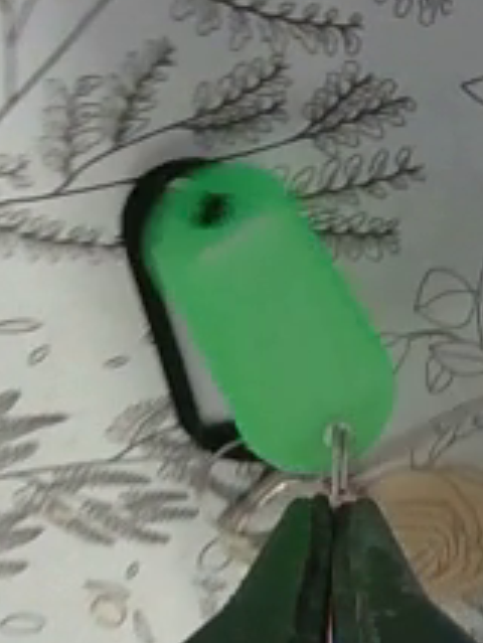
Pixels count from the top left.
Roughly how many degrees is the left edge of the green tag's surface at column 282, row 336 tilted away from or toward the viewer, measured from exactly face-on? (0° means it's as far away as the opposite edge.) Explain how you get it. Normal (right, down, forward): x=-0.14, y=-0.05, z=-0.99
Result: away by 6 degrees
